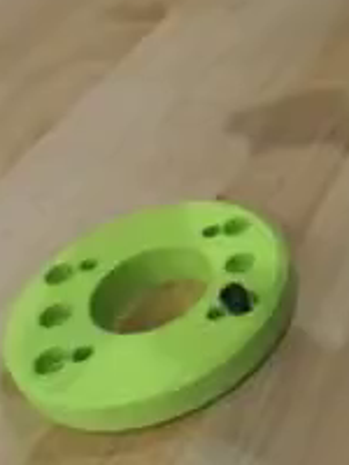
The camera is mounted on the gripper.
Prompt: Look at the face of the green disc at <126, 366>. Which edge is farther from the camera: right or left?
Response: Left.

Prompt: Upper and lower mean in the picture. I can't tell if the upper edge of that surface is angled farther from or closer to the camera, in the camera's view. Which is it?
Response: Farther.

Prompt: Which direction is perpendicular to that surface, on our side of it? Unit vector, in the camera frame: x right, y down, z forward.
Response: [-0.28, -0.65, -0.70]

